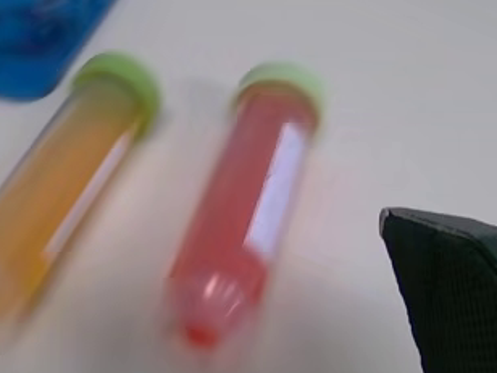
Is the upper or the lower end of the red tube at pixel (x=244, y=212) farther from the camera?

The upper end

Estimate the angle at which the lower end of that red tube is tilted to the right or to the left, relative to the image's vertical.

To the left by 21 degrees

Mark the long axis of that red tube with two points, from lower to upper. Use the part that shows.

(x=193, y=346) and (x=296, y=73)

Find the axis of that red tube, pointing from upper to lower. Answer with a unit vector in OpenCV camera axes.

(-0.25, 0.68, -0.69)

